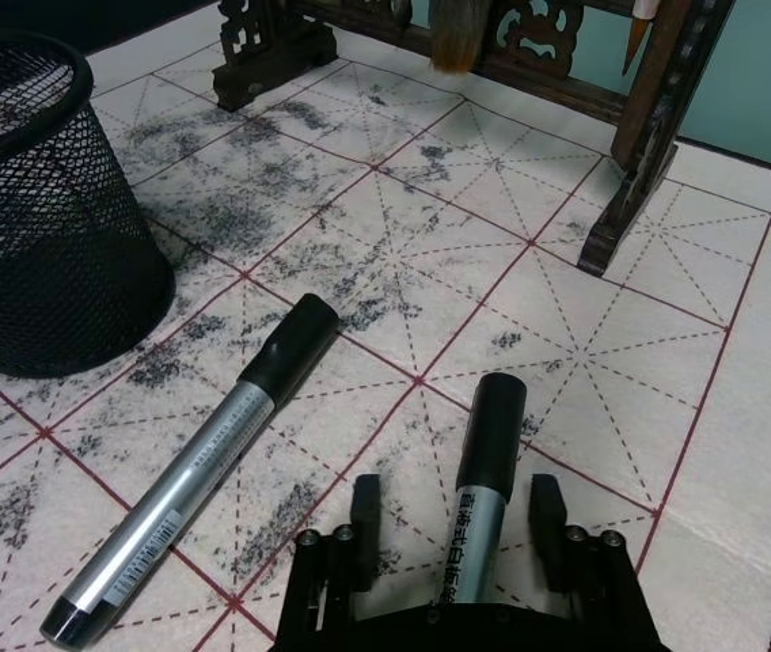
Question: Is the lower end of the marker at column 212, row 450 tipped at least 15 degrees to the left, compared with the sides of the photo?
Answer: yep

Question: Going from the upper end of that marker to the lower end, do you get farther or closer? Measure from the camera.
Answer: closer

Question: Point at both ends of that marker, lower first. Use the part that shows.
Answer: column 56, row 644 and column 328, row 305

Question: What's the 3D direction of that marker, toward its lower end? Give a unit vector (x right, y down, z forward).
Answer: (-0.48, 0.70, -0.54)

